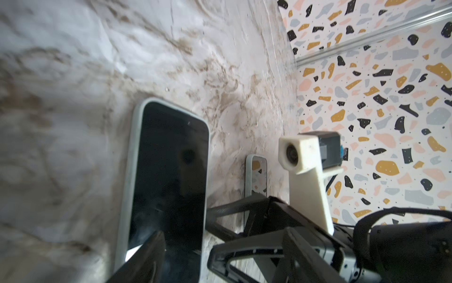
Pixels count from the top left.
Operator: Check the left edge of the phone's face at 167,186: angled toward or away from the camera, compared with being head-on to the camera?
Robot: Toward the camera
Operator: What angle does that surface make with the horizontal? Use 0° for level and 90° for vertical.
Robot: 1°
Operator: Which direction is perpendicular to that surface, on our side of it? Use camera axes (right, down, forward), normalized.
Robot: [0.83, -0.07, -0.56]
